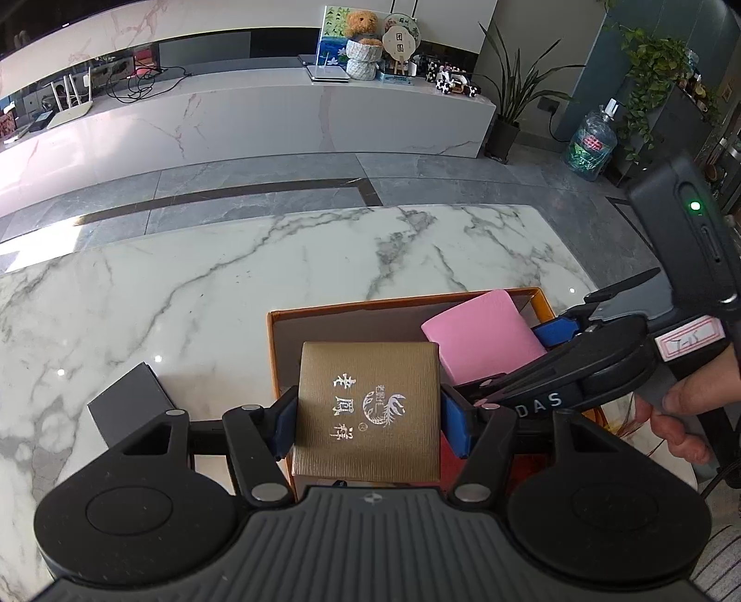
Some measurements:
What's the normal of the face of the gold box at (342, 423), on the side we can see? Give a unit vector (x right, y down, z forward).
x=-0.12, y=-0.44, z=-0.89
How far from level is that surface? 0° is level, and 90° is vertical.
20 deg.
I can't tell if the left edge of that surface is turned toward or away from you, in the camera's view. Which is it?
Away.
